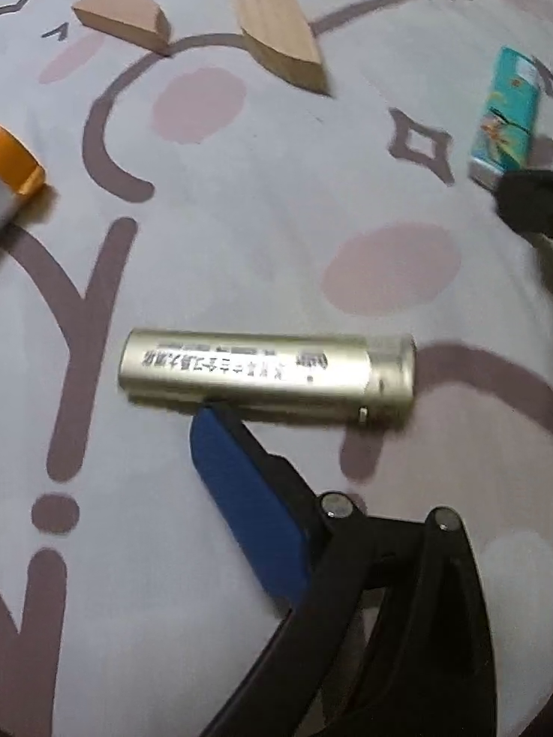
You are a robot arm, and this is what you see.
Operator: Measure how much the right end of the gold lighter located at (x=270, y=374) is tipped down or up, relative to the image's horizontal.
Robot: 6 degrees down.
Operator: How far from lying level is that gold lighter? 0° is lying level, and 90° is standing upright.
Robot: 0 degrees.
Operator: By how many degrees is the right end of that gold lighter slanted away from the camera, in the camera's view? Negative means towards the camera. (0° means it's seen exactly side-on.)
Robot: -6
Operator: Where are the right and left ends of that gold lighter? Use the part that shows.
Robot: (x=415, y=387) and (x=121, y=356)
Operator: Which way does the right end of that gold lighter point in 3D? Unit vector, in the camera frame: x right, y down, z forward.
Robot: x=0.99, y=0.11, z=-0.08
